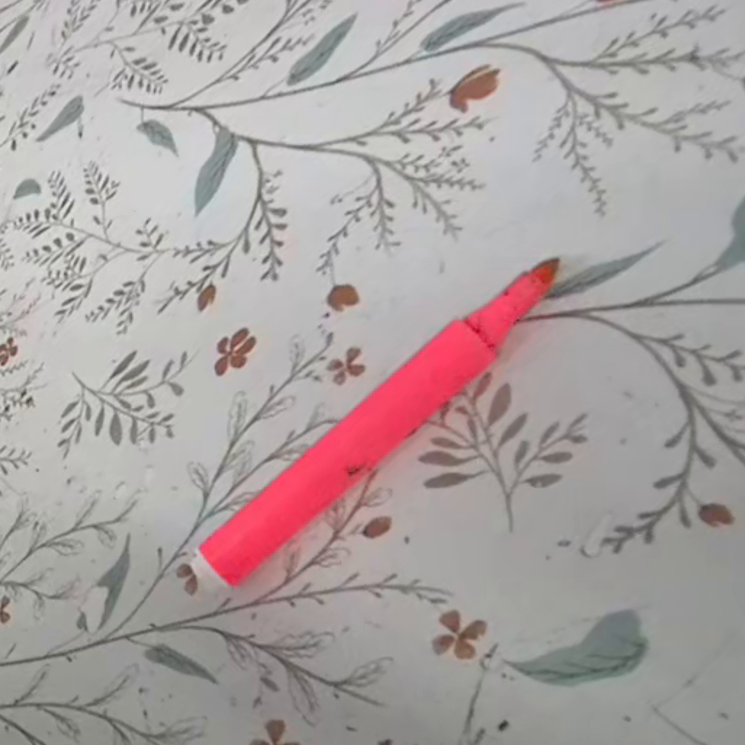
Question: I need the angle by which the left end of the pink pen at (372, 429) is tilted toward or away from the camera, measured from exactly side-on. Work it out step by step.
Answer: Ends: left (213, 572); right (557, 264)
Axis, right to left (right, down, forward): (-0.73, 0.68, -0.06)
Result: Toward by 2 degrees

